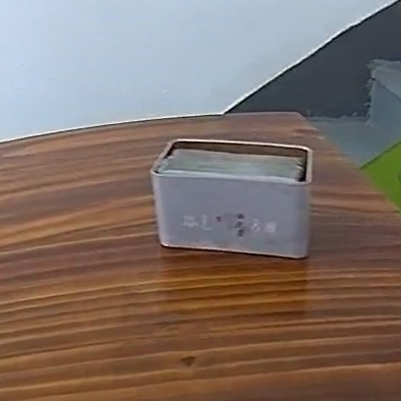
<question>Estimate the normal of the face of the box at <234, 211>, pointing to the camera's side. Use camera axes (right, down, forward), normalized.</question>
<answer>(-0.19, 0.38, -0.90)</answer>
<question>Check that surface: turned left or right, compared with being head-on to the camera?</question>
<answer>Left</answer>
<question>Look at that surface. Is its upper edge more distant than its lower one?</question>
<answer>No</answer>
